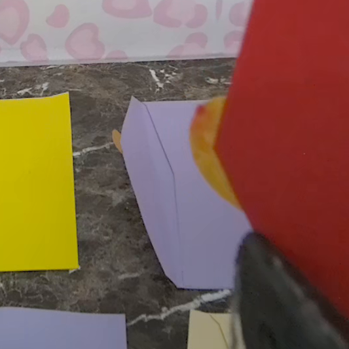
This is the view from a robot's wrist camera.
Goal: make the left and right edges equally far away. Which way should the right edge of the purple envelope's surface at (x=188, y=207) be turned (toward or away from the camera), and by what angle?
Turn it toward the camera by 11 deg
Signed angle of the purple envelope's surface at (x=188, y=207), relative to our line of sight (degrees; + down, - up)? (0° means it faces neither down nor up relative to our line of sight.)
-39
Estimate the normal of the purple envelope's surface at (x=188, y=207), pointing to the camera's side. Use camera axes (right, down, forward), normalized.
x=0.12, y=-0.67, z=-0.73
